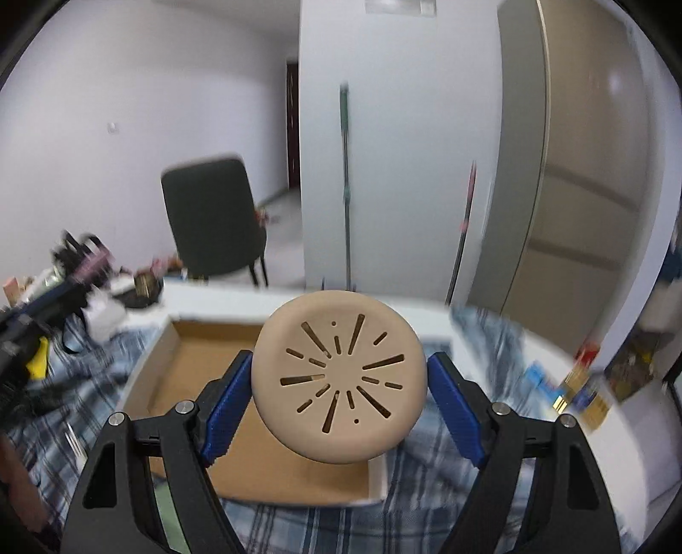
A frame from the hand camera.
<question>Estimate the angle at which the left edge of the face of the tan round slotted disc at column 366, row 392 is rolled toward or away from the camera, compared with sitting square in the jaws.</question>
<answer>6 degrees toward.</answer>
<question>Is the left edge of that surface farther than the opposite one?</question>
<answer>No.</answer>
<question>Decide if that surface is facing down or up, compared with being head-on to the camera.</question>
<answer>Up.</answer>
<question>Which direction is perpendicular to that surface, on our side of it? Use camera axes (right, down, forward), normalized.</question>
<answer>[0.11, -0.64, -0.76]</answer>
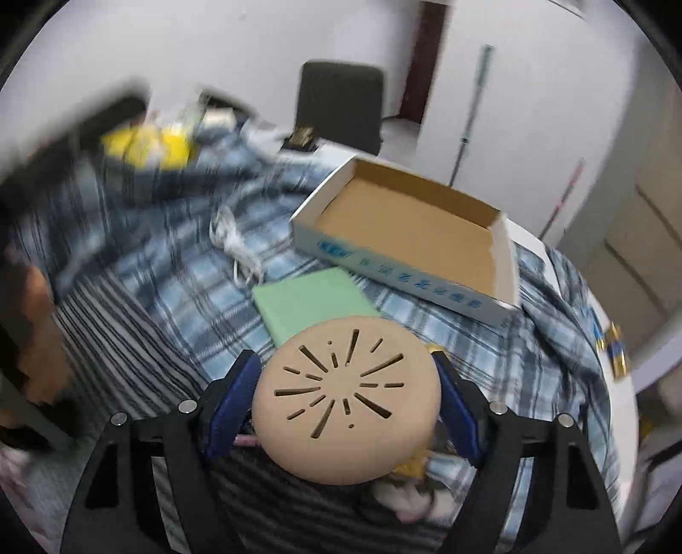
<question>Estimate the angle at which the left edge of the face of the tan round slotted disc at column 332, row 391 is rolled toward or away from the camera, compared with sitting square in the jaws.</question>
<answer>7 degrees away.</answer>
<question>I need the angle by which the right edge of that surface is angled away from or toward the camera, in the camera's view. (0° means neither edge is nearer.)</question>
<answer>9 degrees toward.</answer>
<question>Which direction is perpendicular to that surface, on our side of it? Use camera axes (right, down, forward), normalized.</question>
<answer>[-0.11, -0.78, -0.61]</answer>
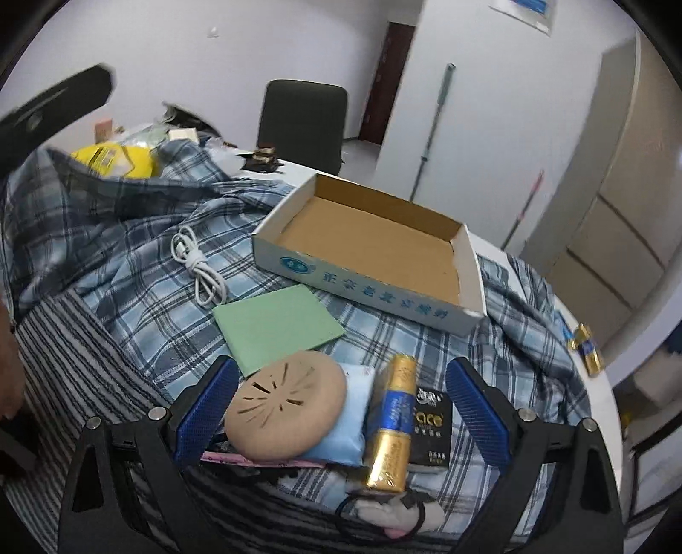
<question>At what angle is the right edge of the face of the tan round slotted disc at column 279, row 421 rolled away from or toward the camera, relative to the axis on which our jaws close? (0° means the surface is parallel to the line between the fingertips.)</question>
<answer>23 degrees toward.</answer>
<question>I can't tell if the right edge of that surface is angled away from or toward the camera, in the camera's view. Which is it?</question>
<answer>Toward.</answer>
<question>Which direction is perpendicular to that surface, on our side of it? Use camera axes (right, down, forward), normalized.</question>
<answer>[-0.39, -0.87, -0.30]</answer>
